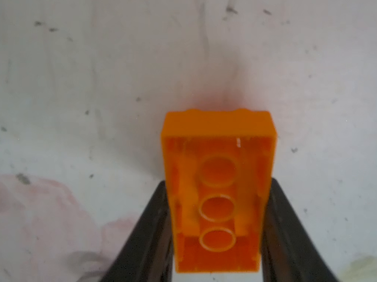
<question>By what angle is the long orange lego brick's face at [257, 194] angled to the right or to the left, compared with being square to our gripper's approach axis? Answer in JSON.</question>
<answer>{"direction": "left", "degrees": 1}</answer>
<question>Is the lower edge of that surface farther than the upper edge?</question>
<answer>yes</answer>
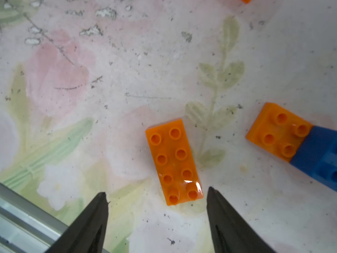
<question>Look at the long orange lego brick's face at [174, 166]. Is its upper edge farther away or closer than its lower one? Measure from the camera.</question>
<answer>closer</answer>
